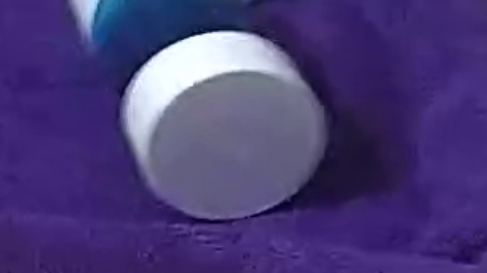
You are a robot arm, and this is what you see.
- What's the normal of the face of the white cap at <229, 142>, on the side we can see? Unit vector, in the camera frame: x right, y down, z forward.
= (0.31, 0.51, -0.80)
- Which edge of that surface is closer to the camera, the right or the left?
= left
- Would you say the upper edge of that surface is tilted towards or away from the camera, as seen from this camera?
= towards
